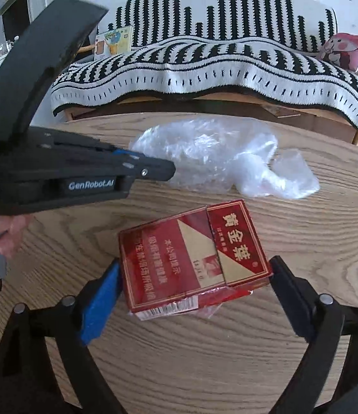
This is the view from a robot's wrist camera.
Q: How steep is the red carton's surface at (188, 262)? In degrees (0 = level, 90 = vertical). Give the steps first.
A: Normal (right, down, forward): [-0.14, -0.58, -0.81]
Up: [-0.13, -0.59, -0.80]
Result: 1°.
